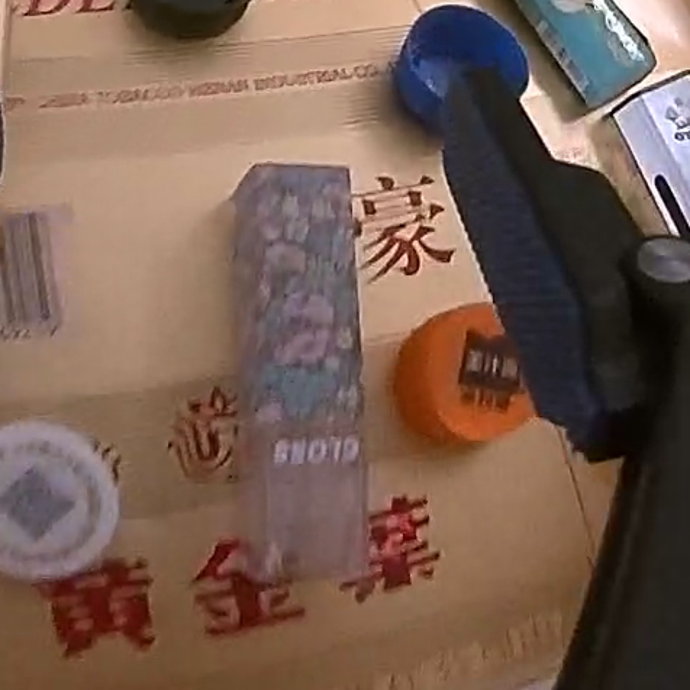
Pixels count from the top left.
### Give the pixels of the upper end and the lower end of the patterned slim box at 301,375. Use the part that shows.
285,162 and 315,584

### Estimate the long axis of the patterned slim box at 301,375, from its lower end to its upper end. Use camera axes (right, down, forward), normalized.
[-0.10, -0.99, 0.11]

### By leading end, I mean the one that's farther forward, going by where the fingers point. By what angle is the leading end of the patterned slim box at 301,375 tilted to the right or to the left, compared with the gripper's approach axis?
3 degrees left

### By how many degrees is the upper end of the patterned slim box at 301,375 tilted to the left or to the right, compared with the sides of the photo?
4 degrees left

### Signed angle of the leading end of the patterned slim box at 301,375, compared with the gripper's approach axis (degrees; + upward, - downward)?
36

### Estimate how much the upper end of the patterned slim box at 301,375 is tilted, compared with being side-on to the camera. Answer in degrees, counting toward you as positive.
-5

